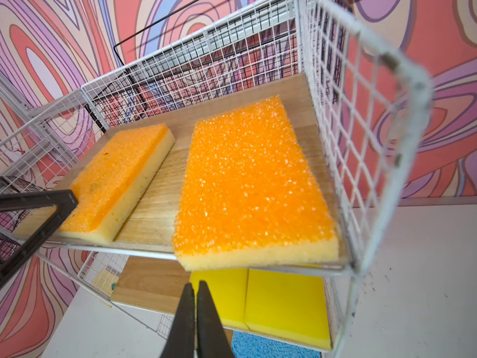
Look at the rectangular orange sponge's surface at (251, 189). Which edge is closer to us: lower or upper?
Lower

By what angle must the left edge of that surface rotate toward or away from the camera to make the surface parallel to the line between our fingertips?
Turn it 22 degrees toward the camera

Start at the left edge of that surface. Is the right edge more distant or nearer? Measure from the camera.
Nearer

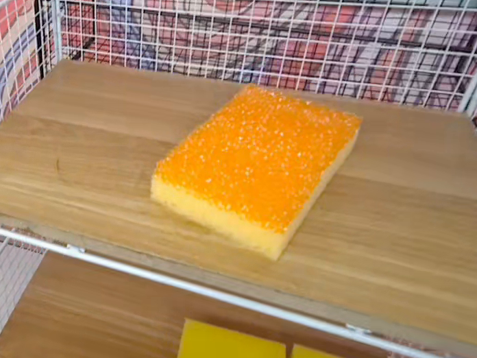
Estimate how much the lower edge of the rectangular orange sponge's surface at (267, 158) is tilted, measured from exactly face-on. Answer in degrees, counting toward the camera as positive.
56

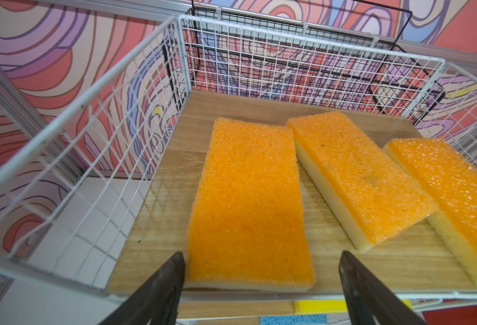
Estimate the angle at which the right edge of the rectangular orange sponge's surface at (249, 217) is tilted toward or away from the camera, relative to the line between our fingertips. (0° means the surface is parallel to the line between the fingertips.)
9 degrees away

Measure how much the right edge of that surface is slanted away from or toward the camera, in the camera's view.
6 degrees away

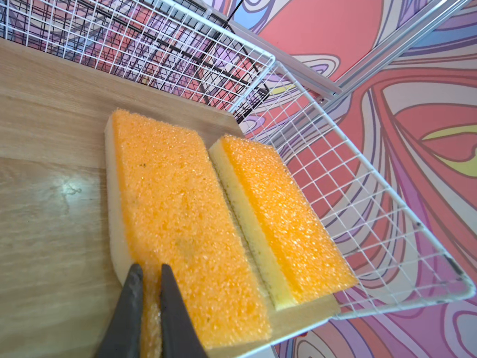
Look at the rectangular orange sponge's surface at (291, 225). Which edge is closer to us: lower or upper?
Lower

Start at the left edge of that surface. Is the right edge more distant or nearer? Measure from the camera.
More distant

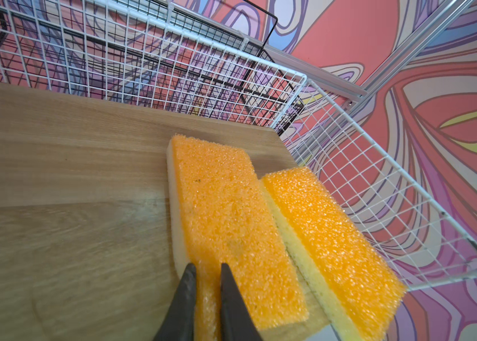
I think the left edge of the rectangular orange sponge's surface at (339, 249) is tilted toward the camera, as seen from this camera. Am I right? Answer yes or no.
Yes

